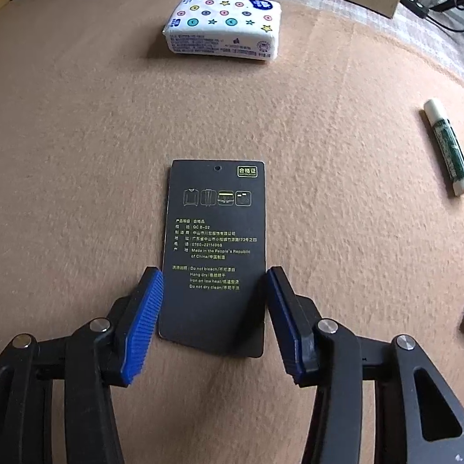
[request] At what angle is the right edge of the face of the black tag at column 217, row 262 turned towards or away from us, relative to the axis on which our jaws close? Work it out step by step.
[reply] Normal (right, down, forward): (-0.02, -0.23, -0.97)
Line between the fingertips: (1.00, 0.00, 0.07)
Result: Towards by 6°.
